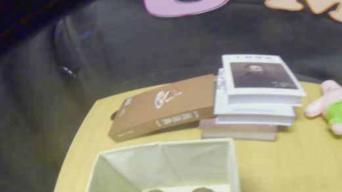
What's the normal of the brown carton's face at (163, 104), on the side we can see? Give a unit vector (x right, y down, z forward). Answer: [-0.40, -0.78, -0.47]
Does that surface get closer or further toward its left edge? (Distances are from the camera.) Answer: Further.
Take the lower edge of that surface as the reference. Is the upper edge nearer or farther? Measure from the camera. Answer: Farther.
